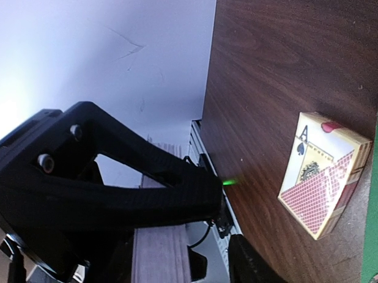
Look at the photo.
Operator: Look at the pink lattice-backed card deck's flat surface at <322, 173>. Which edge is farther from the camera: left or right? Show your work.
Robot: Normal (right, down, forward): x=-0.97, y=0.08, z=-0.25
Result: Left
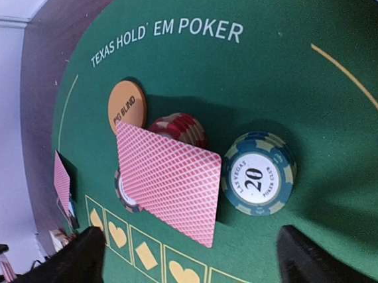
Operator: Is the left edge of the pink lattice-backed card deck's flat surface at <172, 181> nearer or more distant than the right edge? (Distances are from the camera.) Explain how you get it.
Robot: Normal (right, down, forward): x=-0.63, y=0.25, z=-0.73
Result: More distant
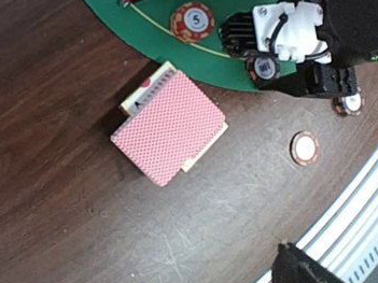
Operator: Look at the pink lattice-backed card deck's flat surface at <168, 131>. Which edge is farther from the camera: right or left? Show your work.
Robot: Normal (right, down, forward): x=0.31, y=-0.03, z=-0.95
Result: Right
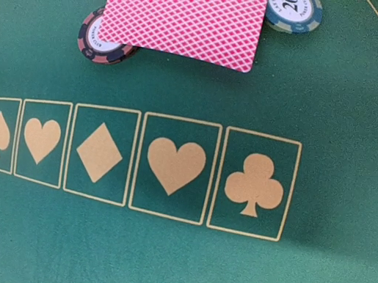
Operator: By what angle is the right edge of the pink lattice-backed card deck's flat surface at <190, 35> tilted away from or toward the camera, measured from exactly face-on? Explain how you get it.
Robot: Normal (right, down, forward): x=-0.11, y=0.00, z=-0.99
Result: Toward by 7°
